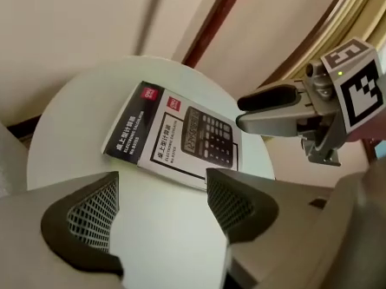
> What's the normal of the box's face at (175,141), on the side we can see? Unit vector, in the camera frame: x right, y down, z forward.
(0.48, -0.32, -0.82)
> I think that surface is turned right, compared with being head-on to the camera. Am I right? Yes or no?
Yes.
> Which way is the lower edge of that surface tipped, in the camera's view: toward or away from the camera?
Toward.
